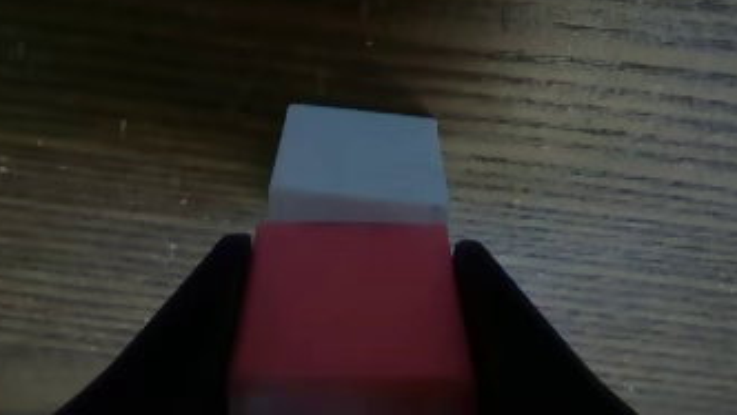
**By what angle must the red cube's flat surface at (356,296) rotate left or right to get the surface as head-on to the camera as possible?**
Turn it left by 6 degrees

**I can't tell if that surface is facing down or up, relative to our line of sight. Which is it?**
Up

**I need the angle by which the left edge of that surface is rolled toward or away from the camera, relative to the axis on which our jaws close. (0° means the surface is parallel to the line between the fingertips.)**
Toward by 4 degrees

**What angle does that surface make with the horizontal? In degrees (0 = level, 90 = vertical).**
88 degrees

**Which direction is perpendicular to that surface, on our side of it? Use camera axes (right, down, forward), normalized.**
x=0.07, y=-0.82, z=-0.57

